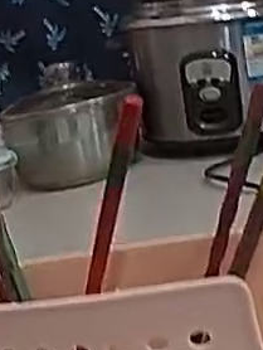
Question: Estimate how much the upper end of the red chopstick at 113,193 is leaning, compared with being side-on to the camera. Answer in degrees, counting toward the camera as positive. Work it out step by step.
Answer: Ends: upper 136,91; lower 92,295
Axis, lower to upper (right, down, forward): (0.19, -0.89, -0.42)
Result: 27

